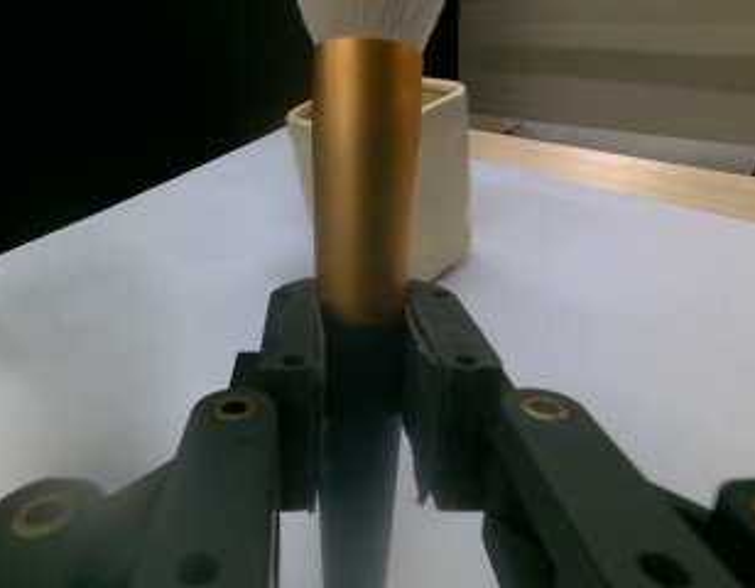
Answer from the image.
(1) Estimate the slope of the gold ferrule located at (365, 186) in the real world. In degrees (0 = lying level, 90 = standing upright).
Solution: 67 deg.
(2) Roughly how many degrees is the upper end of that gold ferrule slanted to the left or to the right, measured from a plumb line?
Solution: Right by 10 deg.
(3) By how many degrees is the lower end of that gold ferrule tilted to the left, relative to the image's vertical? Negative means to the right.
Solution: 0
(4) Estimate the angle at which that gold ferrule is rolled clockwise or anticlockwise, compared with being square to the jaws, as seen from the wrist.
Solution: Anticlockwise by 2 deg.
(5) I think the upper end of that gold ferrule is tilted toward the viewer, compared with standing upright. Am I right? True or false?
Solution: False.
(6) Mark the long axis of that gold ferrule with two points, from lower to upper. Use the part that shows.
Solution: (365, 322) and (365, 38)
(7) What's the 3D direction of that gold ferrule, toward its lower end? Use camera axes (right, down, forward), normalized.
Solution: x=-0.01, y=0.97, z=0.25
